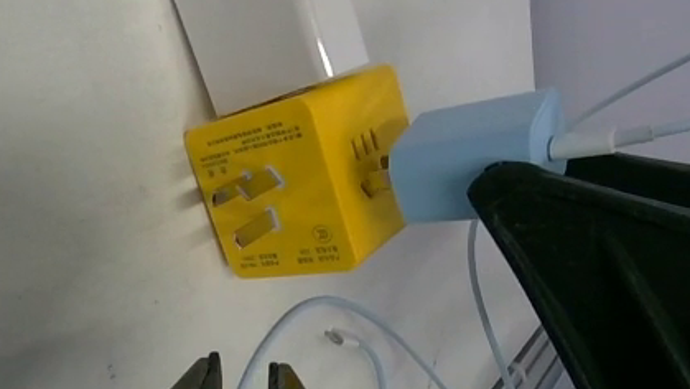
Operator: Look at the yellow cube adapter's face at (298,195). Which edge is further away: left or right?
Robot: left
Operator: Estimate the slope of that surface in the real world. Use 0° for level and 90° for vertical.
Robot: 89 degrees
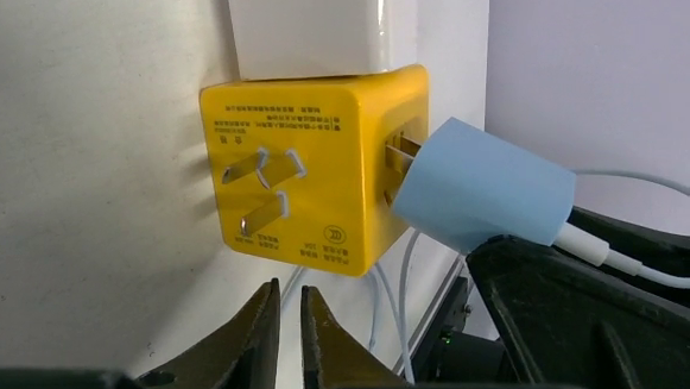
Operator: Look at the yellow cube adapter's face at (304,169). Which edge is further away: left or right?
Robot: left
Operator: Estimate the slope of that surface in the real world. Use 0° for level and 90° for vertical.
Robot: 89 degrees
